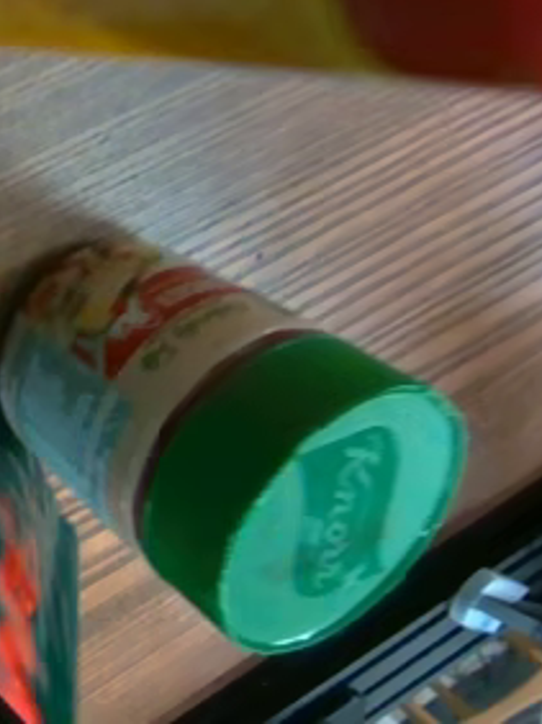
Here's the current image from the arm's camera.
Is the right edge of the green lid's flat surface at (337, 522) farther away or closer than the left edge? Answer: Farther away
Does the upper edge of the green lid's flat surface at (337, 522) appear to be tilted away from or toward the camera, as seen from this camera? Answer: Toward
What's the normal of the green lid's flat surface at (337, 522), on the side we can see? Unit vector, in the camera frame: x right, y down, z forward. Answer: (0.71, 0.43, -0.55)
